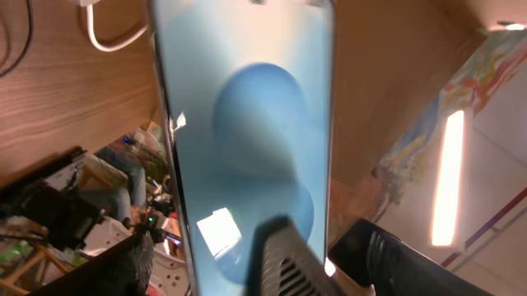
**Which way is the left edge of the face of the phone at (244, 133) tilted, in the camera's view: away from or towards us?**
Towards us

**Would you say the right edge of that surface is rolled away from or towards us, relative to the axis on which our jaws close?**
Away from us

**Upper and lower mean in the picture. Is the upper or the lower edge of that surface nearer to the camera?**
The upper edge

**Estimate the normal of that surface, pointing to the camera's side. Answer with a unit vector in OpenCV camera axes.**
(0.49, 0.21, -0.85)

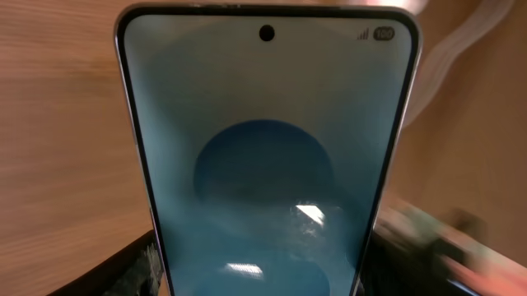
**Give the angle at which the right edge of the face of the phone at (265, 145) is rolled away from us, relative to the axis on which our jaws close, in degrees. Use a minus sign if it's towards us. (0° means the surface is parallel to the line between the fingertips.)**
0

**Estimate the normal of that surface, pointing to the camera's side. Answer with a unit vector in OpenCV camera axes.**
(-0.01, 0.40, -0.91)

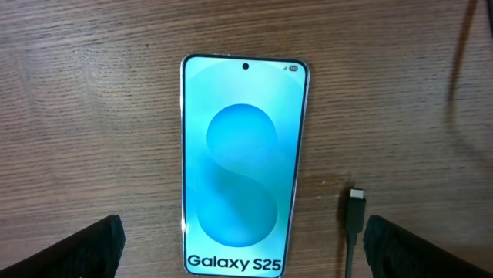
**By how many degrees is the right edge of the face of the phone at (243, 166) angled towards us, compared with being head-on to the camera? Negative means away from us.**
1

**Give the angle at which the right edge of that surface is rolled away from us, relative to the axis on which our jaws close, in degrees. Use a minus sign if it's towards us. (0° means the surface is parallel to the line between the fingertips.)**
0

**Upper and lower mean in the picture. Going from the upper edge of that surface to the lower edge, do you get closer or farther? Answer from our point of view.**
Farther

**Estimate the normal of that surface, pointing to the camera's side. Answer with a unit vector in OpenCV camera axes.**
(0.00, 0.25, -0.97)

